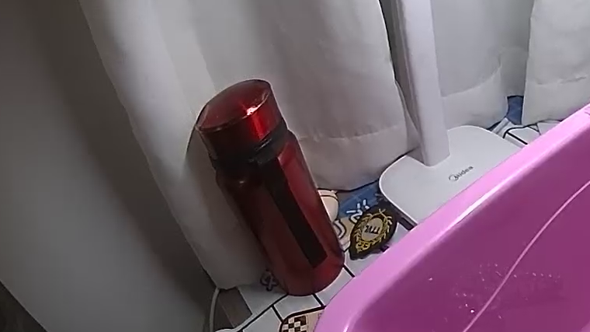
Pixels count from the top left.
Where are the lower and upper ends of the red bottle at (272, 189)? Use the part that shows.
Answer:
(329, 284) and (223, 90)
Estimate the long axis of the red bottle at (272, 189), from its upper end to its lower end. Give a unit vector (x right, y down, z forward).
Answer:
[0.42, 0.79, 0.45]
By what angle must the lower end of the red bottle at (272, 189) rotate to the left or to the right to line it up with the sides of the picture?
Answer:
turn it left by 29°
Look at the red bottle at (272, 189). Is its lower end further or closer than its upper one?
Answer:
further
